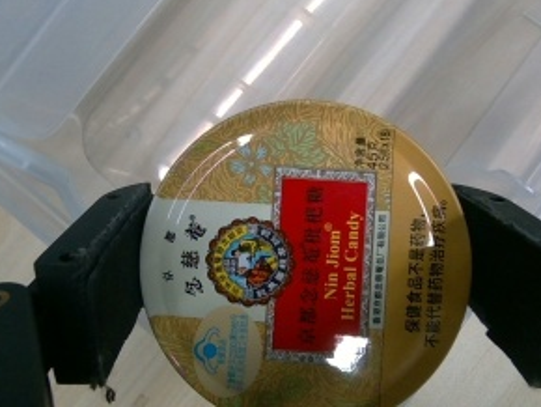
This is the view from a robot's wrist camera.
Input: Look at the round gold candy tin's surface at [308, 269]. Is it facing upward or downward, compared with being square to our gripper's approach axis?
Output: up
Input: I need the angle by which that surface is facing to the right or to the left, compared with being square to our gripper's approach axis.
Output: 2° left
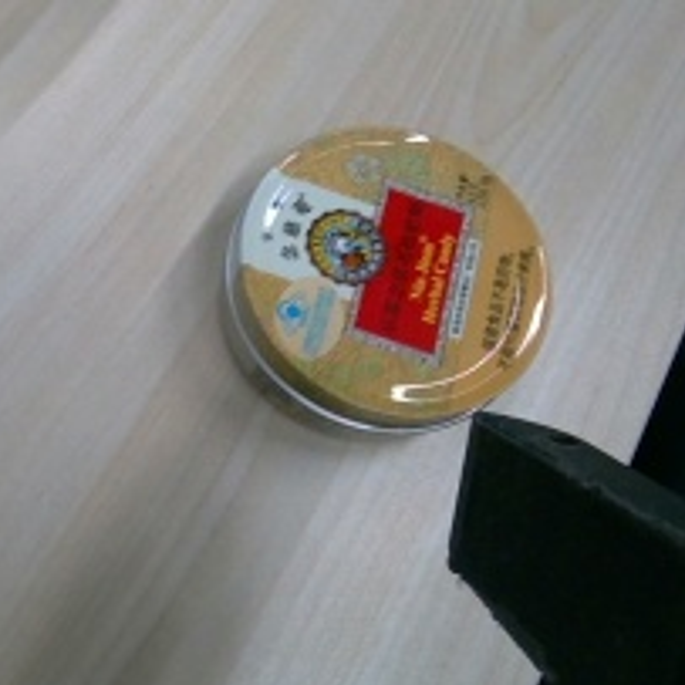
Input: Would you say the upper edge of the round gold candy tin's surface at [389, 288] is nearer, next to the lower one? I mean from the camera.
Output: no
